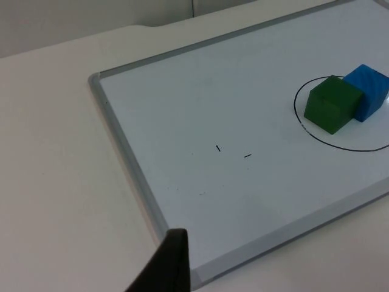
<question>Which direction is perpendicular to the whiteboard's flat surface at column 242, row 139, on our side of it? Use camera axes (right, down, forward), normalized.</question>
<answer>(-0.04, -0.67, -0.74)</answer>
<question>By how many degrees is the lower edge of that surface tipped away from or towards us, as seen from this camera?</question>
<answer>towards us by 43 degrees</answer>
